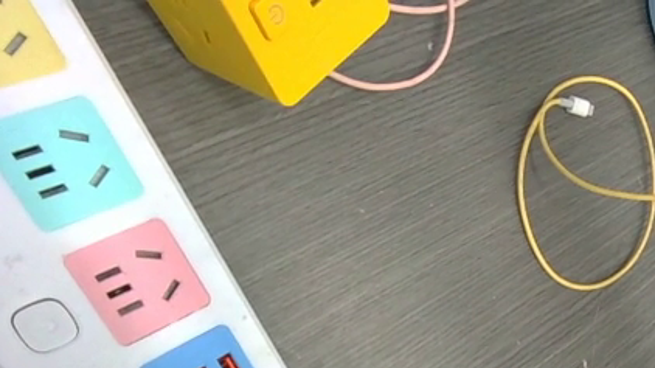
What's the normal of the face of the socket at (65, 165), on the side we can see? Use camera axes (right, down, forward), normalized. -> (0.34, -0.18, -0.92)
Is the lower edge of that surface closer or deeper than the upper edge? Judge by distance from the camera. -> Closer.
